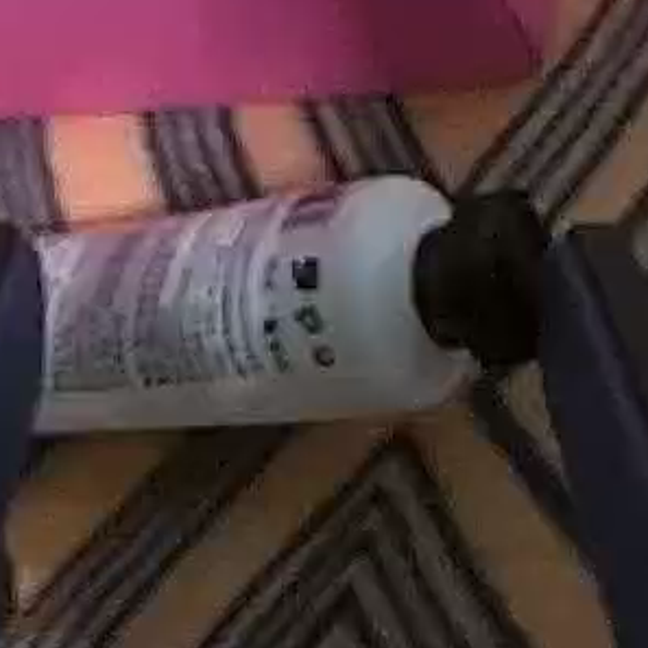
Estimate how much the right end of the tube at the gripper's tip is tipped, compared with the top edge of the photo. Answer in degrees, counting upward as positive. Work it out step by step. Ends: right 553,279; left 23,342
Result: 7
